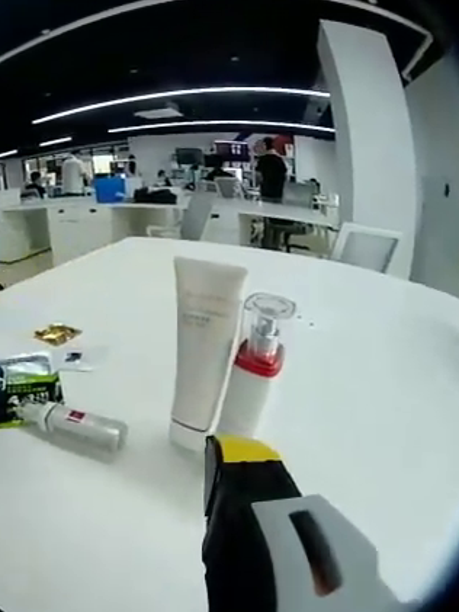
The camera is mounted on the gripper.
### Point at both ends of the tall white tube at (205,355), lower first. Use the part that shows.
(189,451) and (210,258)

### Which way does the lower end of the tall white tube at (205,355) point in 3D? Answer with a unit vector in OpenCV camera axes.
[-0.07, 0.94, 0.33]

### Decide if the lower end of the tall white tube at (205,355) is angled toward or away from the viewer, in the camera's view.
Away from the viewer

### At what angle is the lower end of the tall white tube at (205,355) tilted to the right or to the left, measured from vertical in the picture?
6° to the left

